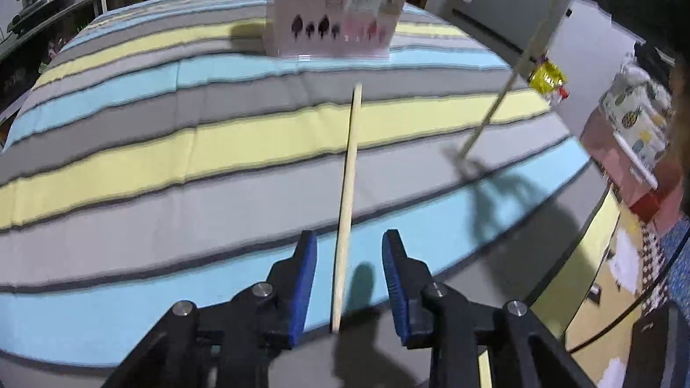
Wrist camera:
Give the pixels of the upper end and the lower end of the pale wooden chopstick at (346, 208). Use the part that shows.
(358, 83) and (334, 333)

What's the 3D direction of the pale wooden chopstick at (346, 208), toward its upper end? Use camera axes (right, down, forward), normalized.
(0.08, -0.81, 0.57)

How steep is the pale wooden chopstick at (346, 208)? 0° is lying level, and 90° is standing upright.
0 degrees

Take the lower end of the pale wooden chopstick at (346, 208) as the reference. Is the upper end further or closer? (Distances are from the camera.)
further

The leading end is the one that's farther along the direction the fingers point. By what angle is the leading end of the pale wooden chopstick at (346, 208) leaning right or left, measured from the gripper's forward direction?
right by 6 degrees

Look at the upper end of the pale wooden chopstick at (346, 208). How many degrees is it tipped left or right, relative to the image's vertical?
right by 5 degrees

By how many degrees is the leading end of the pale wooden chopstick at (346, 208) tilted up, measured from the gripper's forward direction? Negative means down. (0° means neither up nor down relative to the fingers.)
34

